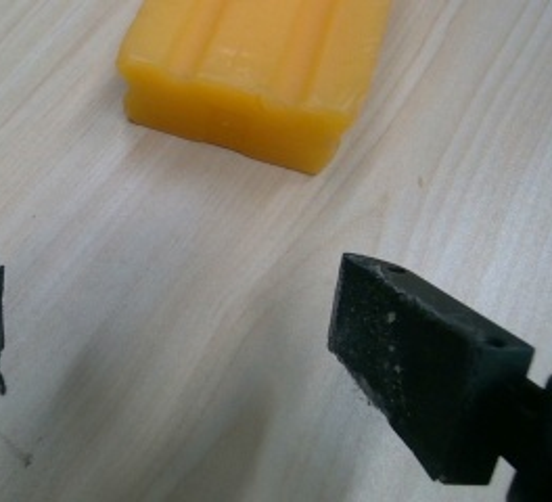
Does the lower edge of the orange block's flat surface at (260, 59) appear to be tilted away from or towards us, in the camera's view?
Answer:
towards
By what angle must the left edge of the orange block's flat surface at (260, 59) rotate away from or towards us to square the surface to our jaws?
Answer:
turn it 5° towards us
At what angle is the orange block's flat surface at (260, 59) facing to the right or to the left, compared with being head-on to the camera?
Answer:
11° right
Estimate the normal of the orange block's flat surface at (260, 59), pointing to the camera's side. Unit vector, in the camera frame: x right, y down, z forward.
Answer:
[0.21, -0.34, -0.92]
